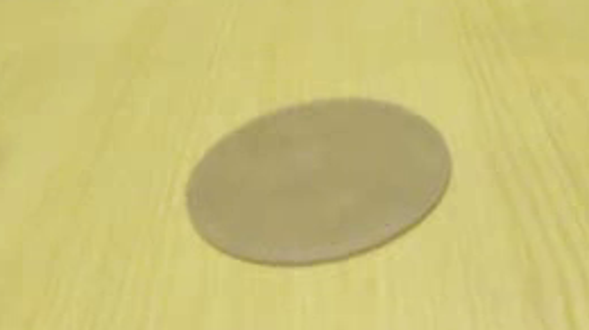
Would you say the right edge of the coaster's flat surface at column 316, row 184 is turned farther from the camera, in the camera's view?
No.
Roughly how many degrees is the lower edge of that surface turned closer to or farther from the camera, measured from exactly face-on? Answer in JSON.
{"direction": "closer", "degrees": 52}
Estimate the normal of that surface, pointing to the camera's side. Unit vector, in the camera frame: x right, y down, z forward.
[-0.20, -0.79, -0.58]
